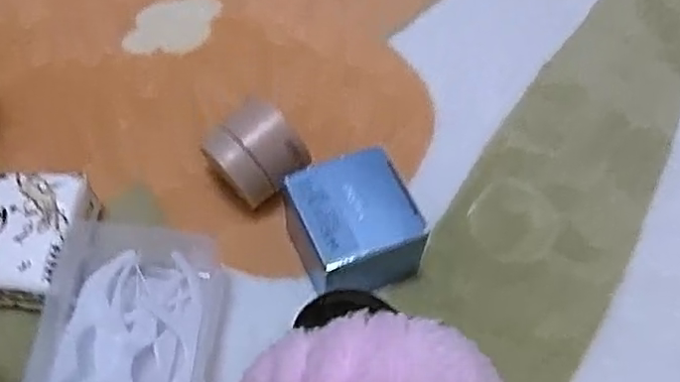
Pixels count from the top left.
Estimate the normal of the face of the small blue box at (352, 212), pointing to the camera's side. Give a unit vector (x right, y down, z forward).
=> (0.01, -0.50, -0.87)
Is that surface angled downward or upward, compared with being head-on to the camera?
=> Up.
